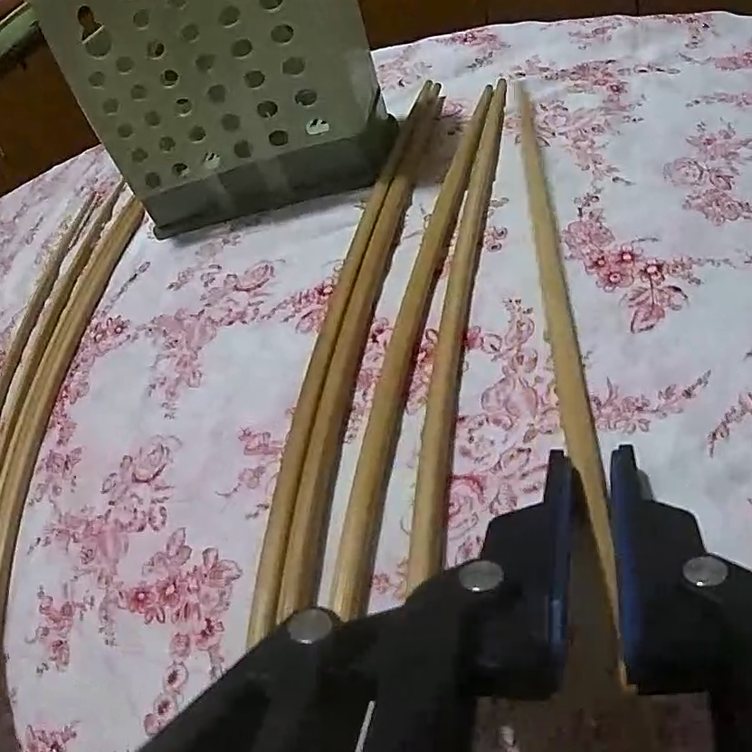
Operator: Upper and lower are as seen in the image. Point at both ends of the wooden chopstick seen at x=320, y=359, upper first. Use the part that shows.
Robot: x=431, y=81 and x=258, y=649
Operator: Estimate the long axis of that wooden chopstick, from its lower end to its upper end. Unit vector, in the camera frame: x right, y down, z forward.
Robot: x=0.21, y=-0.83, z=0.51
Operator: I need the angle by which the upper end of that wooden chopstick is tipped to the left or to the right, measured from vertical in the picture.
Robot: 17° to the right
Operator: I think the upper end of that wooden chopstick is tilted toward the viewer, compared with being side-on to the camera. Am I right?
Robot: no
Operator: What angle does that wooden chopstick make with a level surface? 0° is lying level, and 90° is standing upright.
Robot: 1°
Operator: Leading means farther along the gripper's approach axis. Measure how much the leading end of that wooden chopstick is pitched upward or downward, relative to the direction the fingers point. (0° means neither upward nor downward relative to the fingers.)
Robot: 37° upward
